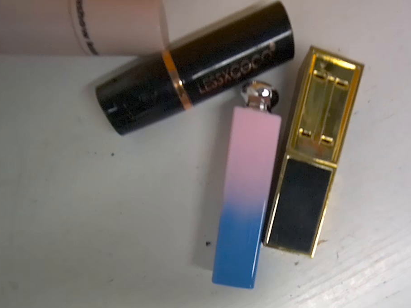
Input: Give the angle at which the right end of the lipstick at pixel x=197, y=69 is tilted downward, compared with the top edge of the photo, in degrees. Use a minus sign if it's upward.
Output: -25
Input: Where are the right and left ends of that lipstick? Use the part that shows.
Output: x=291, y=27 and x=104, y=112
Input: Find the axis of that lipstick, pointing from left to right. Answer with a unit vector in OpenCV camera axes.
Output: x=0.91, y=-0.41, z=-0.04
